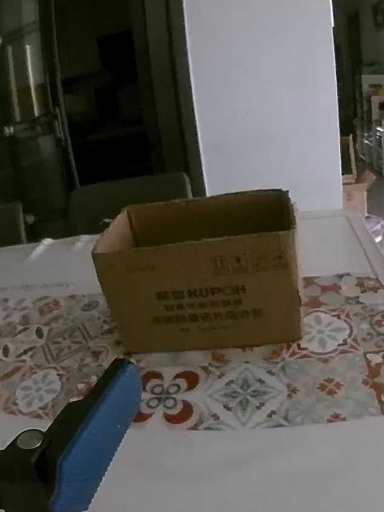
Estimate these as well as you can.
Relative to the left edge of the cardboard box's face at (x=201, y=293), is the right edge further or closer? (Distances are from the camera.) closer
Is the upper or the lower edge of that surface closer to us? upper
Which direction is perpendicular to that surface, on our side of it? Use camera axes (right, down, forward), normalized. [-0.15, 0.48, -0.86]
